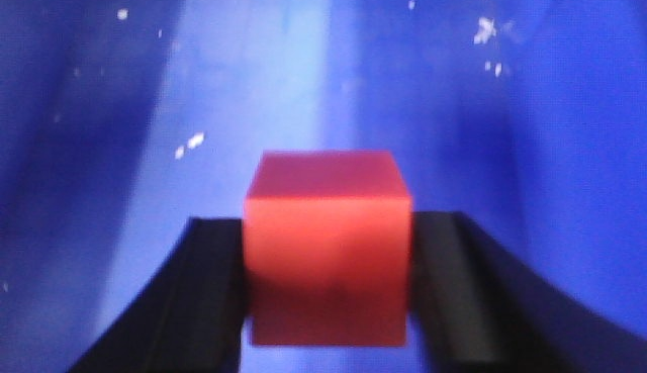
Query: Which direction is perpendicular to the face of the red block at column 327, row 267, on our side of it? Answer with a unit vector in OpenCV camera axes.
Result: (0.02, 0.39, -0.92)
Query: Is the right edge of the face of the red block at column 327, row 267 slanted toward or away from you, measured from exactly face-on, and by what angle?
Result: 1° away from me.
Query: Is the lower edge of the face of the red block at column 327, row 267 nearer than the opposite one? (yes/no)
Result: No.
